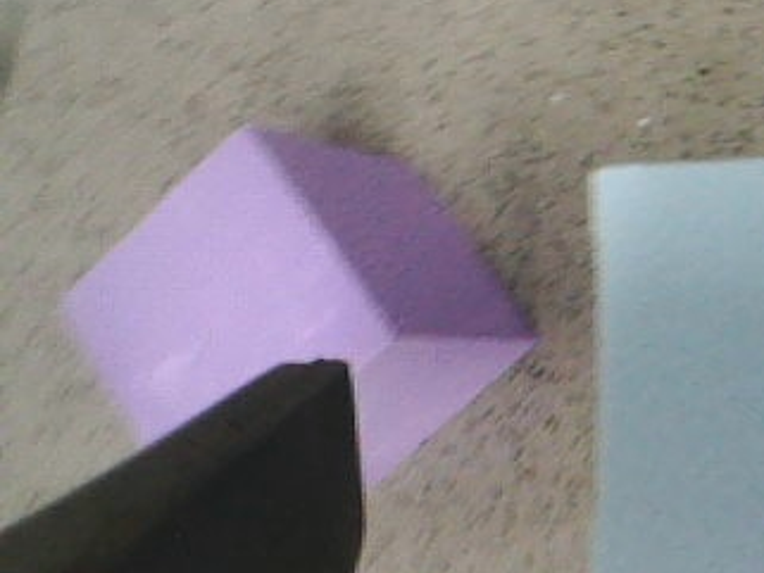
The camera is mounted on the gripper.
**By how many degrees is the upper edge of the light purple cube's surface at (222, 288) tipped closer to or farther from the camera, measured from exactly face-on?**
4° farther

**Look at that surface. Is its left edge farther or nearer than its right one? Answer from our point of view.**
farther

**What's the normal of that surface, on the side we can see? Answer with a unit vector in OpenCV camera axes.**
(-0.57, -0.05, -0.82)

